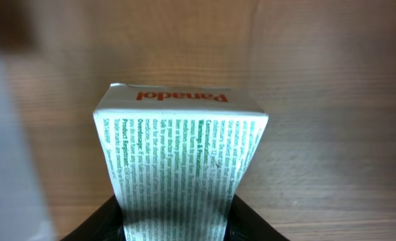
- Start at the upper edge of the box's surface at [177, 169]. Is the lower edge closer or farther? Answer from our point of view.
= farther
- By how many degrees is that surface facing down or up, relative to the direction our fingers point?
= 3 degrees down
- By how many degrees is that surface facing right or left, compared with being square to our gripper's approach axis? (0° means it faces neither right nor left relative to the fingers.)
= 3 degrees right
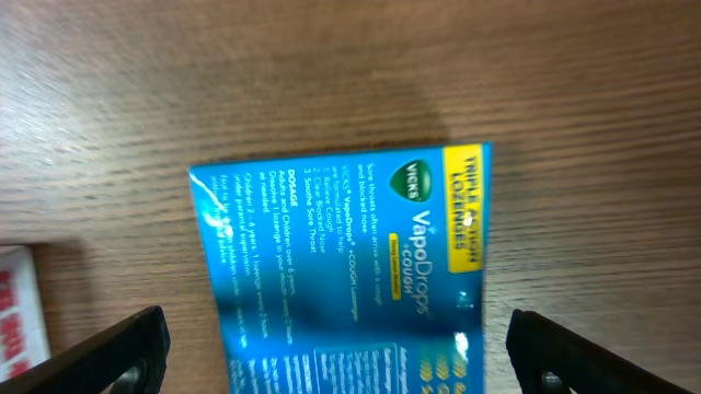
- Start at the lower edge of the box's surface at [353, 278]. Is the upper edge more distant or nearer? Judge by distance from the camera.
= nearer
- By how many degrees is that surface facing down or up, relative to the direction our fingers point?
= 15 degrees up
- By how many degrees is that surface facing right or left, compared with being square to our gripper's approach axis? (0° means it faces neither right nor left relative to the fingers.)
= 1 degree right
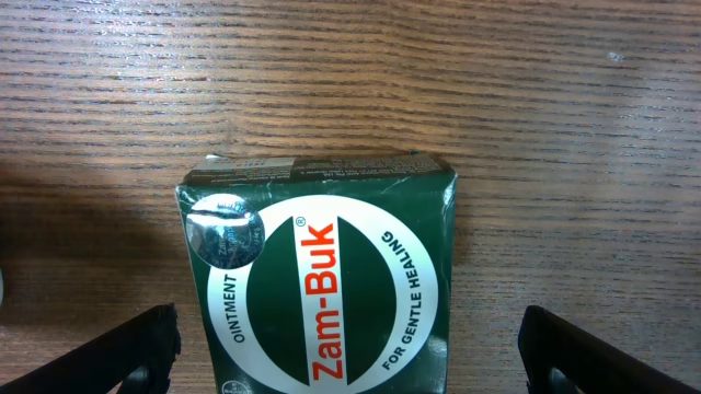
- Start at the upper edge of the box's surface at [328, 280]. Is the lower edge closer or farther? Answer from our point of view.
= farther
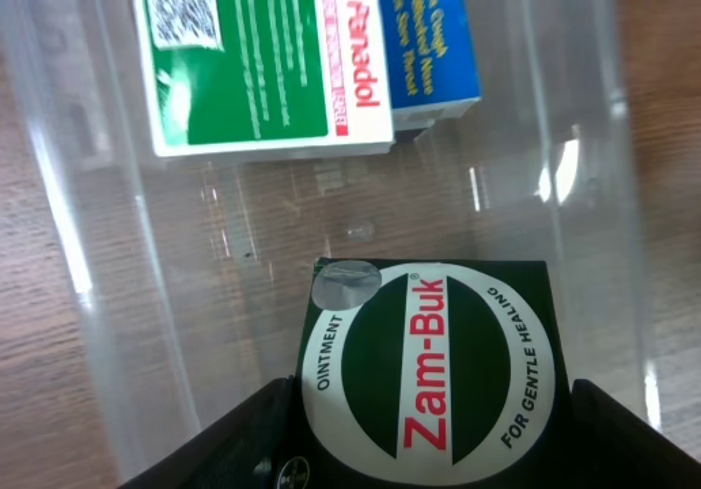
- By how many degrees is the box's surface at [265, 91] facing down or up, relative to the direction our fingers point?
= 14 degrees up
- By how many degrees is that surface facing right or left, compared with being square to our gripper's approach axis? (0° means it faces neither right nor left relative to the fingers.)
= 10 degrees right
